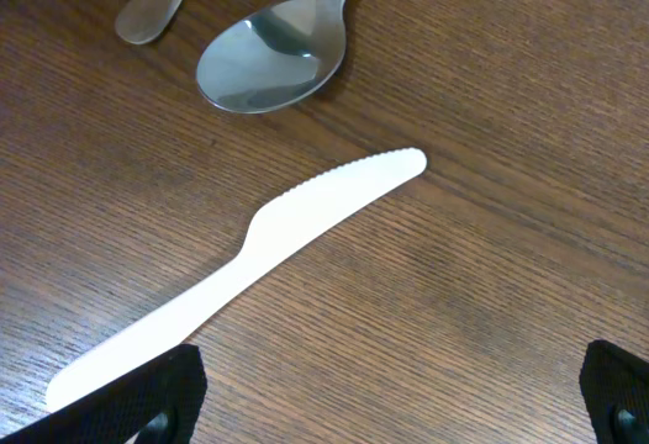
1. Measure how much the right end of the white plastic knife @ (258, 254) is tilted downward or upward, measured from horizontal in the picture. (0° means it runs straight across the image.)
Upward by 37°
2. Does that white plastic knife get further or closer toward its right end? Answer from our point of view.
Closer
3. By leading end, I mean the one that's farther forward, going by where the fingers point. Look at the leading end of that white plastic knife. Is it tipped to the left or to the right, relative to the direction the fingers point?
To the right
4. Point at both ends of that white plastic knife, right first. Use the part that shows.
(412, 138) and (50, 411)
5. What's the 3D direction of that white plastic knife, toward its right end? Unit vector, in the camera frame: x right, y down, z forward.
x=0.79, y=-0.60, z=-0.12
